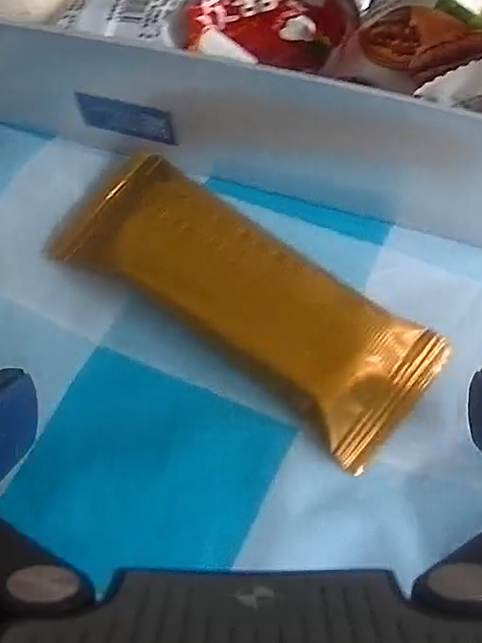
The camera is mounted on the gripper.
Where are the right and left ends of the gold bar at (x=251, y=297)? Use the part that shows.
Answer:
(x=414, y=411) and (x=90, y=180)
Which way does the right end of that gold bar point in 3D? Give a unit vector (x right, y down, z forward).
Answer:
x=0.76, y=0.56, z=-0.34
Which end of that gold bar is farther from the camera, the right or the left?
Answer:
Left.
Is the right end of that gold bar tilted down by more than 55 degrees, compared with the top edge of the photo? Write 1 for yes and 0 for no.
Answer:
0
